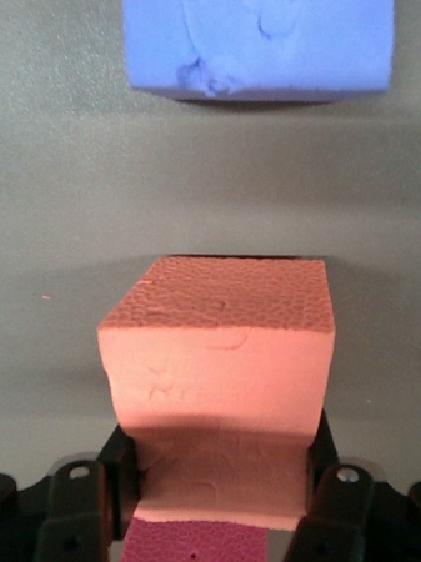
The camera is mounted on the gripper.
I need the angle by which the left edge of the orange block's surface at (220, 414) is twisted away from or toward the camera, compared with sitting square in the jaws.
3 degrees away from the camera

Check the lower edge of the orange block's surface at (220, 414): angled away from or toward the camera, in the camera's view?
Away from the camera

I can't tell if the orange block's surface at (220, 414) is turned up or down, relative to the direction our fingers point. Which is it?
Down

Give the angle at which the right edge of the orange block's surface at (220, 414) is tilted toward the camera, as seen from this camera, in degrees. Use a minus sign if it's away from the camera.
8

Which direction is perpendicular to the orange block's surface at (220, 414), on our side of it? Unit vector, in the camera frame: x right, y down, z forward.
[-0.14, 0.36, -0.92]

